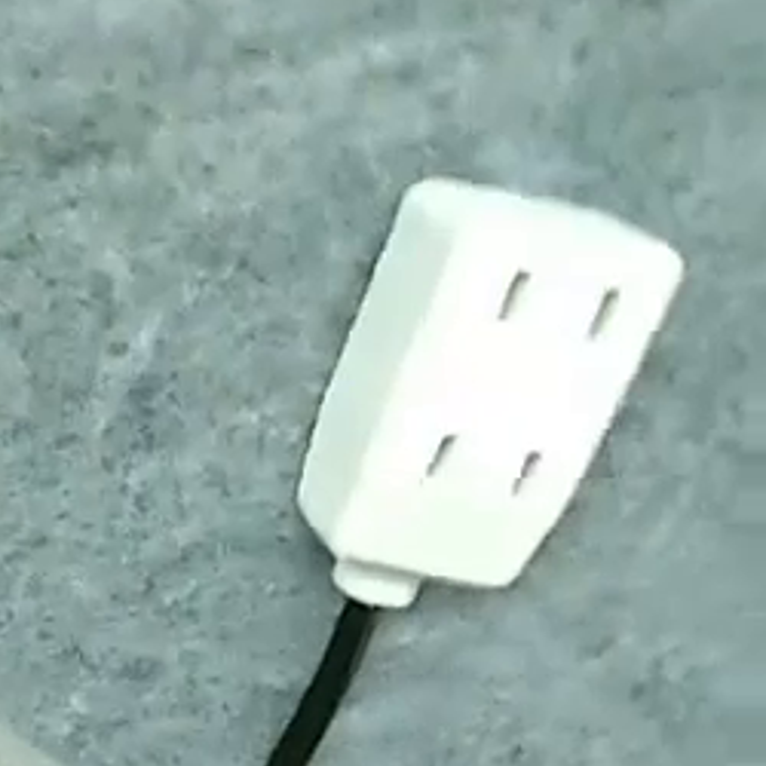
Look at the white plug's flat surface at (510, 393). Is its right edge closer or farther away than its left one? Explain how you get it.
Normal (right, down, forward): x=0.32, y=0.35, z=-0.88
Result: Farther away
